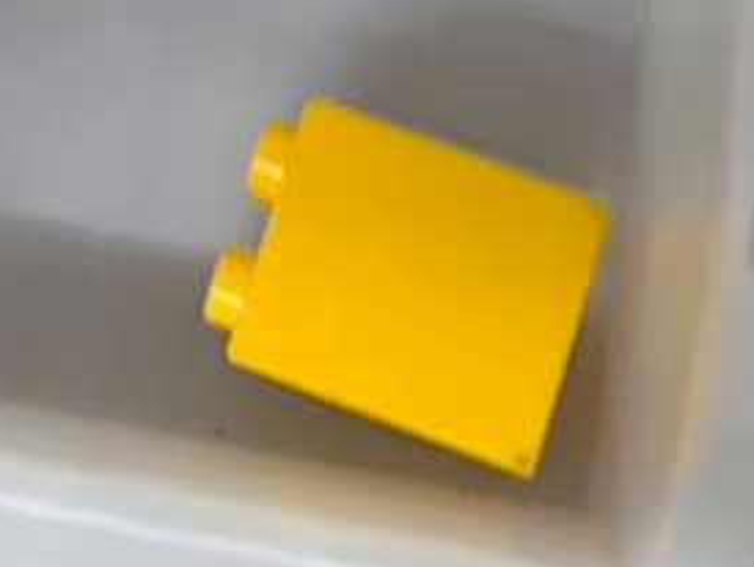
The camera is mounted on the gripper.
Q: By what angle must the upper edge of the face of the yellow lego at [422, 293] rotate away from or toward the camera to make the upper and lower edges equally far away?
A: Turn it toward the camera by 1 degree.
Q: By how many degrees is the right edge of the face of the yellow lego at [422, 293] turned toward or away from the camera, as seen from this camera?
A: 0 degrees.
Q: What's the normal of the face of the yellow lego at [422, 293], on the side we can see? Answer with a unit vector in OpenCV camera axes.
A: x=-0.02, y=-0.03, z=-1.00
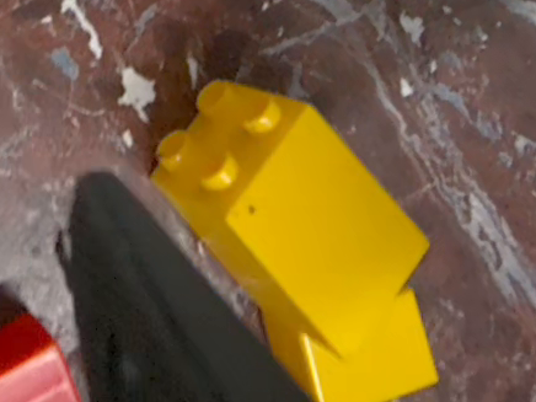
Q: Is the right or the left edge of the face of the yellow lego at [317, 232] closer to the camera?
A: Left.
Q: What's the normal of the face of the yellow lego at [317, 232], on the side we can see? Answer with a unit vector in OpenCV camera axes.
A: x=0.58, y=0.20, z=-0.79
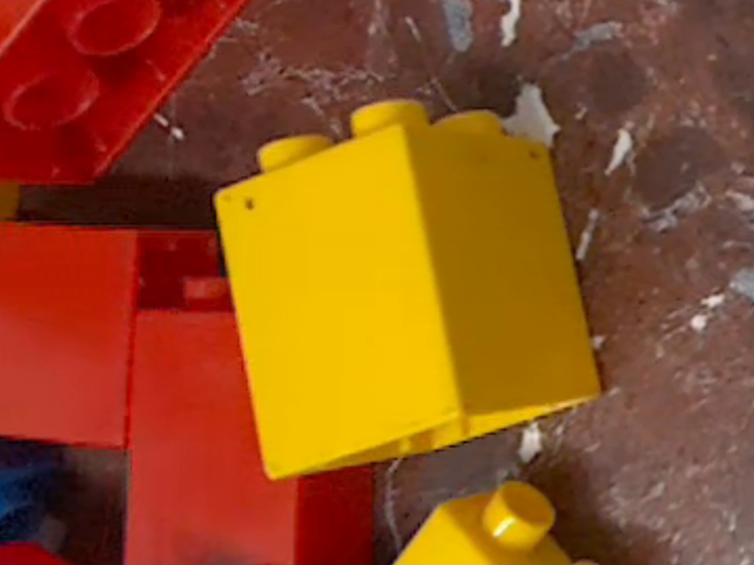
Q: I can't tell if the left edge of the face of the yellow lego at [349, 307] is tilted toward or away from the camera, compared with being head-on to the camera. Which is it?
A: Away.
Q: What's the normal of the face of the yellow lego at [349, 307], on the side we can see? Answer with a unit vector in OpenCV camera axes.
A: x=-0.67, y=0.02, z=-0.75
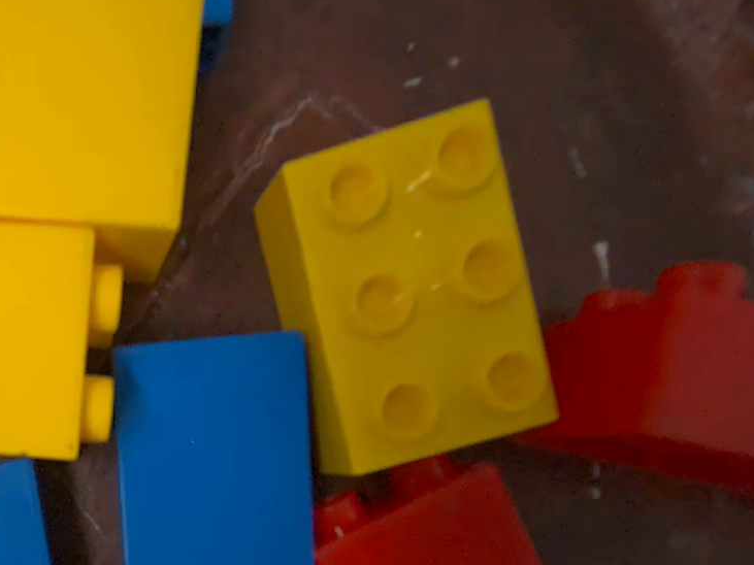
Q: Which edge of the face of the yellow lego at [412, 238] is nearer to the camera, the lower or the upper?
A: Lower.
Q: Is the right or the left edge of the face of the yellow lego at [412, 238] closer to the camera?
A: Left.
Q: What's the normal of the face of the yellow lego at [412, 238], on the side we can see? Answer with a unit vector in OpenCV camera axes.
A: x=0.35, y=-0.20, z=-0.91
